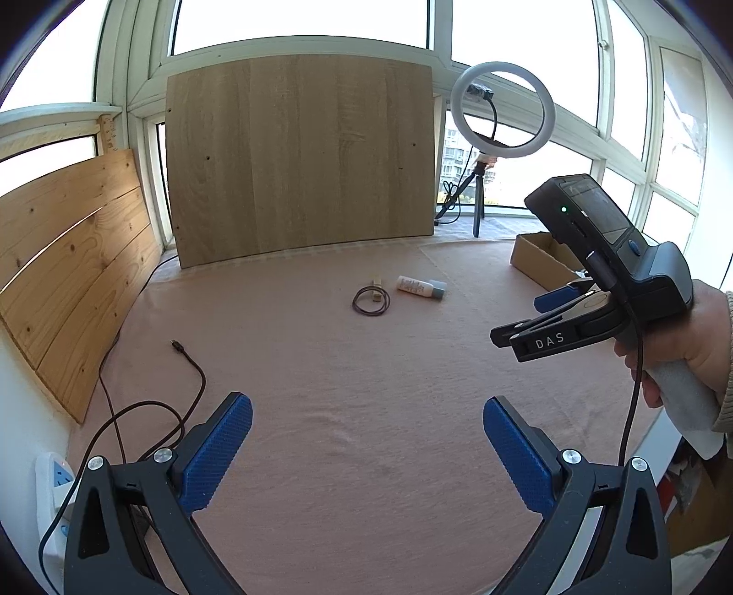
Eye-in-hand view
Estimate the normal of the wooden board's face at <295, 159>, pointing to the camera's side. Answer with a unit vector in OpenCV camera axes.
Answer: (0.31, 0.38, -0.87)
